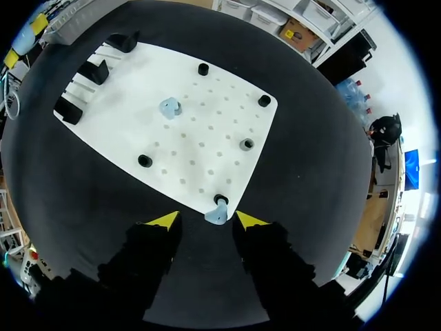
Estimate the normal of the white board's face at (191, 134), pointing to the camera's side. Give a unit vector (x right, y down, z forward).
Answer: (0.21, -0.07, -0.97)
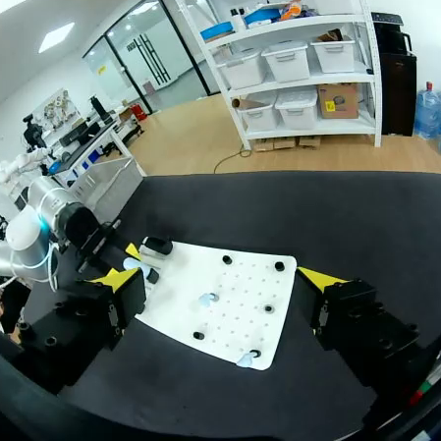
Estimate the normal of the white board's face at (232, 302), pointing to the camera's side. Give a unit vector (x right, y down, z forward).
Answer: (-0.37, -0.59, -0.72)
